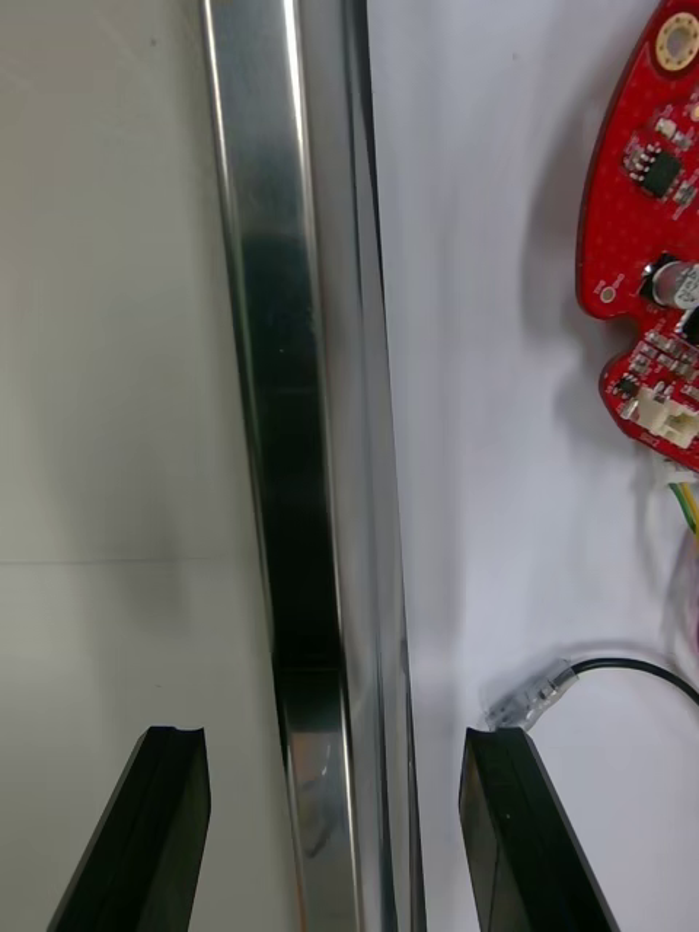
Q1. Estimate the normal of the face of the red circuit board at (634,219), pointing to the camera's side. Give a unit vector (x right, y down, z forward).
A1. x=0.11, y=0.39, z=-0.91

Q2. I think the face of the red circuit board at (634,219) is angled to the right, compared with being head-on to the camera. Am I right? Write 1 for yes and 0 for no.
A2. 1

